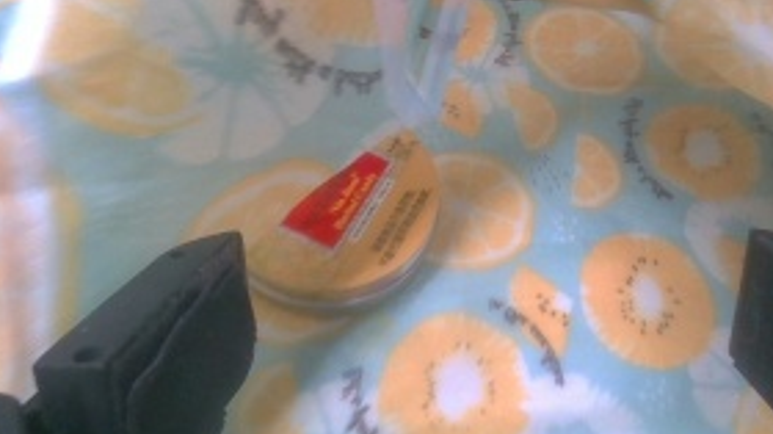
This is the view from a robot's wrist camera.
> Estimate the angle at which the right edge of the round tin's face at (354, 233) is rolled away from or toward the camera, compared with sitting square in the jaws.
Away by 4°
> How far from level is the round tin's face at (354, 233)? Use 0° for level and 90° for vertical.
4°
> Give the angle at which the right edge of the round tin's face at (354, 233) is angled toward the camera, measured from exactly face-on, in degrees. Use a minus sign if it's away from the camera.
3
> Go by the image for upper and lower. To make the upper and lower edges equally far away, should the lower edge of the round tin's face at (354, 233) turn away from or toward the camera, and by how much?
Turn it away from the camera by 25°
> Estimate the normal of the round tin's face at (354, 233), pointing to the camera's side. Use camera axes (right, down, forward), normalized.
[0.01, -0.44, -0.90]
